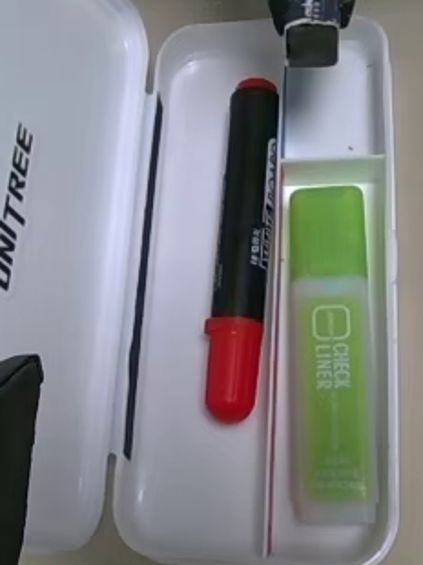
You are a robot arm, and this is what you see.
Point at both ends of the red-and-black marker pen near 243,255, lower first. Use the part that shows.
228,422 and 258,78
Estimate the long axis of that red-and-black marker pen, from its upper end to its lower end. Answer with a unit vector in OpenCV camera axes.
(-0.09, 0.93, -0.36)
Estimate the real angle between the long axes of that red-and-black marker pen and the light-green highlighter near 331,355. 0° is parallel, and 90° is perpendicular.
5°
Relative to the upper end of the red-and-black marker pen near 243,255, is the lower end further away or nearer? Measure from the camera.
nearer
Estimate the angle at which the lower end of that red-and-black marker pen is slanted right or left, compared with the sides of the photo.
5° left
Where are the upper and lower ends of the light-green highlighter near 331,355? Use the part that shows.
326,188 and 335,523
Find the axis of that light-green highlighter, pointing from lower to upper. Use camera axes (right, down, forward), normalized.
(0.01, -0.95, 0.32)
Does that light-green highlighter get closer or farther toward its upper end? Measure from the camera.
farther
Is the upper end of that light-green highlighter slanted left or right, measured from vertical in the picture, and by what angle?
2° left
